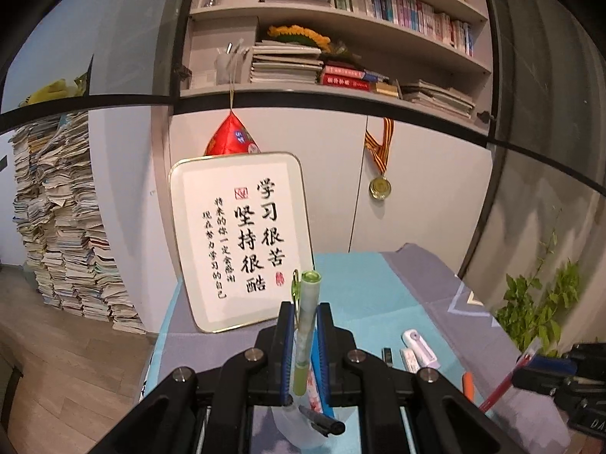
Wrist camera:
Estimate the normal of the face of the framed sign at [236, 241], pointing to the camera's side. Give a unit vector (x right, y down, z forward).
x=0.40, y=-0.02, z=-0.91
